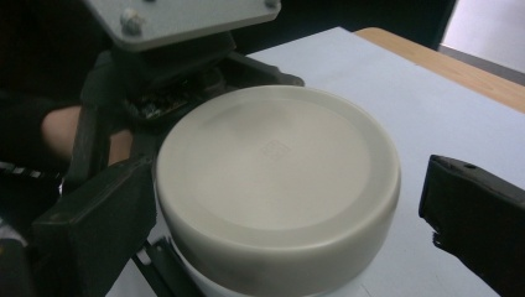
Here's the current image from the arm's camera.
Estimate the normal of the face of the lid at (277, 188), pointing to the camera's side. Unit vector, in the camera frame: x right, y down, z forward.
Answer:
x=0.00, y=-0.66, z=-0.75
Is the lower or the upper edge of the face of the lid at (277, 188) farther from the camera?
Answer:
upper
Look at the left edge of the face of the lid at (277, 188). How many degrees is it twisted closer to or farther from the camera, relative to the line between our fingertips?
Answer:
farther by 1°
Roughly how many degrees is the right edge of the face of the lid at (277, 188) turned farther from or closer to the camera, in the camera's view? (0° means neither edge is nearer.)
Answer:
farther by 3°
